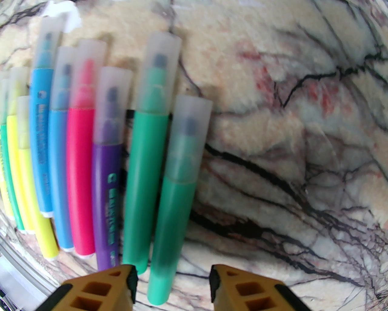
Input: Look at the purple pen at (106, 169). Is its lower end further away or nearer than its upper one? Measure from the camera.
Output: further away
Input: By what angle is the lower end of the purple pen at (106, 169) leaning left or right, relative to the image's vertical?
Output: left by 2°
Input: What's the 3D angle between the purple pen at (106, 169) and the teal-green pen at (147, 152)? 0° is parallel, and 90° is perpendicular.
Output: 3°
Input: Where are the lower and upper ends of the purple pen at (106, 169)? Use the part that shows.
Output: (109, 270) and (116, 67)
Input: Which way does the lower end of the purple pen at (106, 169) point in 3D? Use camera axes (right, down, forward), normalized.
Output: [-0.15, 0.97, 0.21]
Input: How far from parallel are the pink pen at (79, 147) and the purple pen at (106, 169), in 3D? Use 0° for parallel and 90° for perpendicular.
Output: 2°
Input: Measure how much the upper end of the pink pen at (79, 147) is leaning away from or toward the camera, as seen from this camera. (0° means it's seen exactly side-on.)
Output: toward by 15°
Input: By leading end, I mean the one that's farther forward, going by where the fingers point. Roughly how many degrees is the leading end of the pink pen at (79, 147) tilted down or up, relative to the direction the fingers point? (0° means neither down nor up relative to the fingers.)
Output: up by 75°
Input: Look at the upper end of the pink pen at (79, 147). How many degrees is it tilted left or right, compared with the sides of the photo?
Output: right by 1°
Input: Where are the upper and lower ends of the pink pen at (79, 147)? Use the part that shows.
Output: (92, 39) and (86, 256)
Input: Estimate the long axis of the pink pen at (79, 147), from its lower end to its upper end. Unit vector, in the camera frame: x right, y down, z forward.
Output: [0.13, -0.97, -0.19]
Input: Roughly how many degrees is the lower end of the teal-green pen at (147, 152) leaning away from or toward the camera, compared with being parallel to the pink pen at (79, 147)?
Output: 0°
